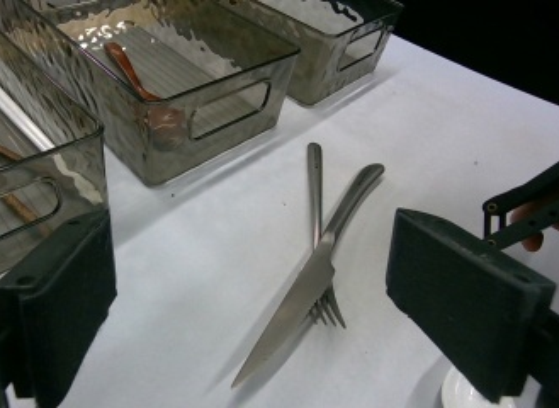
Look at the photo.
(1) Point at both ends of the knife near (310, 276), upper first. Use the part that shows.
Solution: (375, 161) and (243, 393)
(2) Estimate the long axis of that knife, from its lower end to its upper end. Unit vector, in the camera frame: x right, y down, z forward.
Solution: x=0.43, y=-0.53, z=0.73
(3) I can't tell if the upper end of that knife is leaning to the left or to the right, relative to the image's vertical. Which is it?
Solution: Right.
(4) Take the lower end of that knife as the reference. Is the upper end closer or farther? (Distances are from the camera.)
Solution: Farther.
